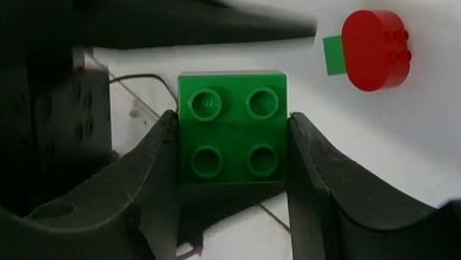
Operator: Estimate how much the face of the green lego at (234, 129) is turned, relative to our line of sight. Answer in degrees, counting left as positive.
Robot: -2
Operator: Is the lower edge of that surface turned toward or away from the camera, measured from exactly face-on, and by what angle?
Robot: Away from the camera by 12 deg
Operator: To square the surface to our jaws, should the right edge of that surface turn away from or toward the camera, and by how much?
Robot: Turn it toward the camera by 2 deg
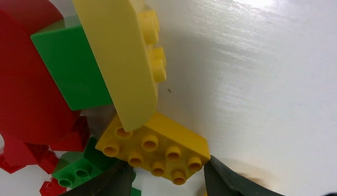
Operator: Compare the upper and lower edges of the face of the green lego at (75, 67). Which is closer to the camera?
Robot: The upper edge
